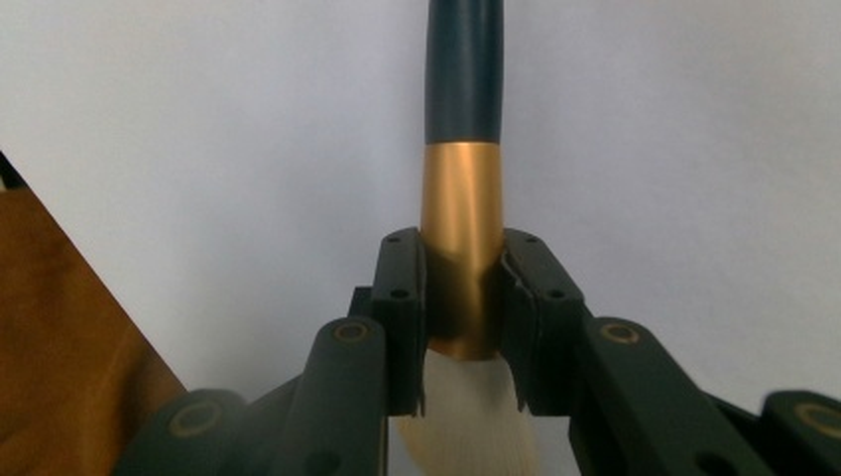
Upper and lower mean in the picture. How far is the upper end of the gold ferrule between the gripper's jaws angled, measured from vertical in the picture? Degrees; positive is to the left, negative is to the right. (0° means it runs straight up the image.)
1
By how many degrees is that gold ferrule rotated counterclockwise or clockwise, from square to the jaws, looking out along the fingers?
2 degrees CCW
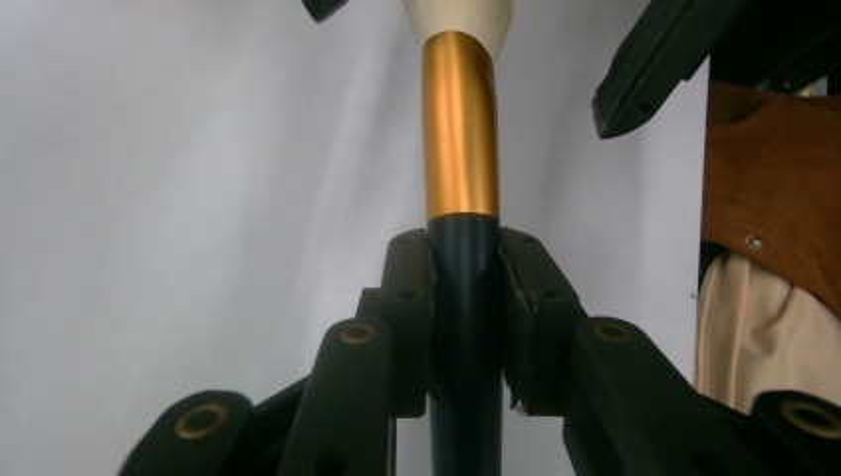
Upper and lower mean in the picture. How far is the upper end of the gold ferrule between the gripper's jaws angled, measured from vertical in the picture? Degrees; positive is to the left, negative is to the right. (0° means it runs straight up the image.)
3
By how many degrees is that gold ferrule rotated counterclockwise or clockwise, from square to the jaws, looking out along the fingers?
2 degrees CCW
